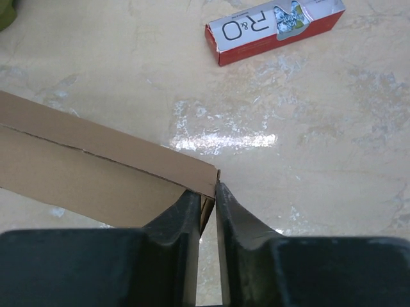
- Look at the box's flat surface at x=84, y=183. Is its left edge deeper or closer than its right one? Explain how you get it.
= Normal (right, down, forward): (-0.14, 0.06, -0.99)
Result: Deeper
